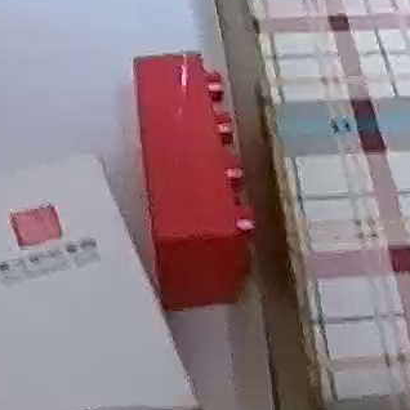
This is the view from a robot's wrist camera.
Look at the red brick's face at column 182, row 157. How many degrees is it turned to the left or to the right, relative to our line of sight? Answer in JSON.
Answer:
{"direction": "left", "degrees": 3}
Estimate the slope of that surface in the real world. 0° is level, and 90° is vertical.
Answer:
4 degrees
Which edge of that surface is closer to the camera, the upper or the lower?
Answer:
lower
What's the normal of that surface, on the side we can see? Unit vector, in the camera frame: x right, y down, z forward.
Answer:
(-0.02, -0.61, -0.79)
